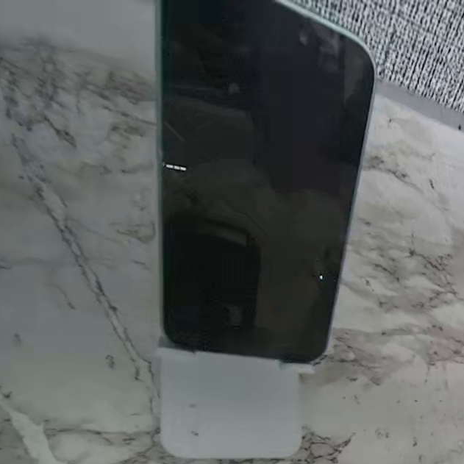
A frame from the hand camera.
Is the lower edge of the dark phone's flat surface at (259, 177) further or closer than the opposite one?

Further.

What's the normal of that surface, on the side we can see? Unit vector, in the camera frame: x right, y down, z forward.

[-0.01, 0.41, -0.91]

